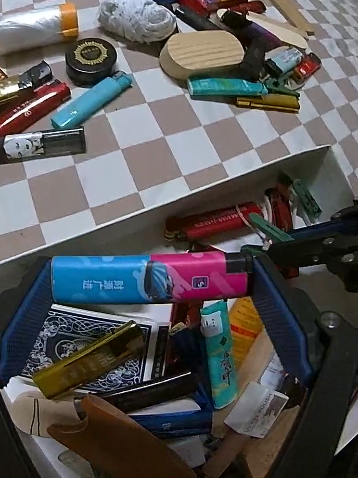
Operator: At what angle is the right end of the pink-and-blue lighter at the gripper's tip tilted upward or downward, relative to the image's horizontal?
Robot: Upward by 2°.
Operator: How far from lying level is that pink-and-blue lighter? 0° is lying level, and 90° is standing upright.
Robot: 10°.
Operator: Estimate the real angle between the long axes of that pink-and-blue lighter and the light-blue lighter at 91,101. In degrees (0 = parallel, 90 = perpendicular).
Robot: 47°.
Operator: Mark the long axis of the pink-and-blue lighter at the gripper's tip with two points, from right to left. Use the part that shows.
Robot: 253,272 and 51,280
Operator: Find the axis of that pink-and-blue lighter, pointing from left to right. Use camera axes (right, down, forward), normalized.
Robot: (0.99, -0.05, 0.10)
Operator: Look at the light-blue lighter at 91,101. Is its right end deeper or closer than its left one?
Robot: Deeper.
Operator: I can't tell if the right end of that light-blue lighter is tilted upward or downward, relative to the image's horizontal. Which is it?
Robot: Upward.
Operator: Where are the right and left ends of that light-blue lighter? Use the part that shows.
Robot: 129,74 and 55,129
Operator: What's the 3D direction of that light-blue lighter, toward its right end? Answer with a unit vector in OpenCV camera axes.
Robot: (0.63, -0.72, 0.30)
